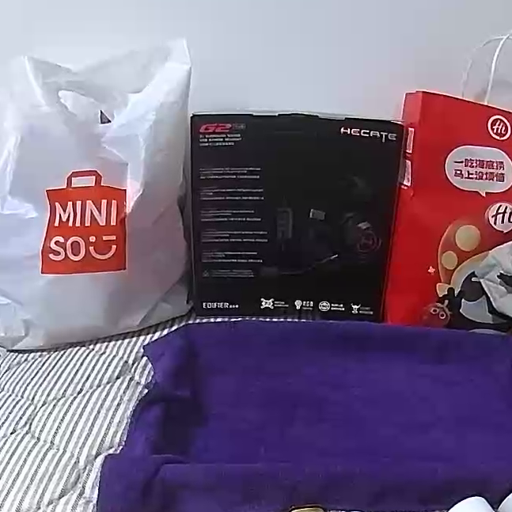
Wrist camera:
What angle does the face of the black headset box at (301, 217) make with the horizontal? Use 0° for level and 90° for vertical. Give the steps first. Normal (right, down, forward): [-0.06, 0.28, -0.96]
Up: [-0.01, -0.96, -0.29]
Result: 89°.
